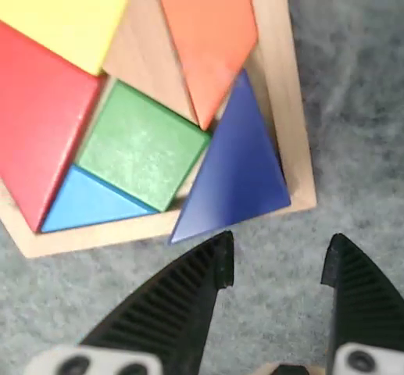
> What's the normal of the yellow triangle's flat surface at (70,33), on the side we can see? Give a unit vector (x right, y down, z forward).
(-0.12, 0.43, -0.89)
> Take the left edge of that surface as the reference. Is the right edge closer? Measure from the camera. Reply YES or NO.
YES
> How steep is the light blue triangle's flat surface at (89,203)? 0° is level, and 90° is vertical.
1°
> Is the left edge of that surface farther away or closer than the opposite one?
farther away
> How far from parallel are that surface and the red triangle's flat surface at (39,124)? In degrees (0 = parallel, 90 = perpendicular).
2°
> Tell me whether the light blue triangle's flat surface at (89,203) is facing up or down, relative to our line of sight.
down
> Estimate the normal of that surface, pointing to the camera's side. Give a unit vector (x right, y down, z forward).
(-0.14, 0.44, -0.89)
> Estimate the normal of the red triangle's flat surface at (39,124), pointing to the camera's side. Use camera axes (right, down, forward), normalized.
(-0.16, 0.41, -0.90)
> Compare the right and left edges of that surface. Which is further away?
left
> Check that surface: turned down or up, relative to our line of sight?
down
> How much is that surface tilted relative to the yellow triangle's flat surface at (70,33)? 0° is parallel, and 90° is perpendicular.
2°
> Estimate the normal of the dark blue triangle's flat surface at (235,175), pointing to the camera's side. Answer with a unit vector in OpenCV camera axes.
(-0.13, 0.28, -0.95)
